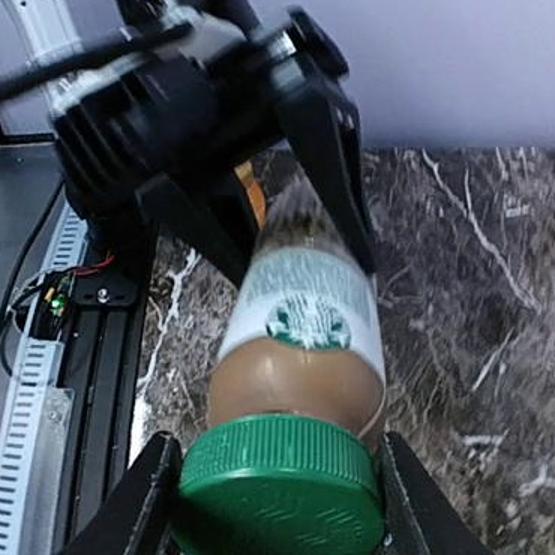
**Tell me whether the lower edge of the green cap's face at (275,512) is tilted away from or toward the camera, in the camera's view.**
away from the camera

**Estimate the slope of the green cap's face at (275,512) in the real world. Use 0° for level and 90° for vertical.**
64 deg

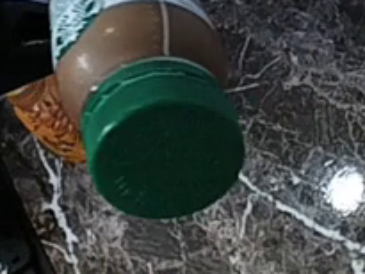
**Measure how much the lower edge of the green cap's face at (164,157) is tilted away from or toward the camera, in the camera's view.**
37 deg away from the camera

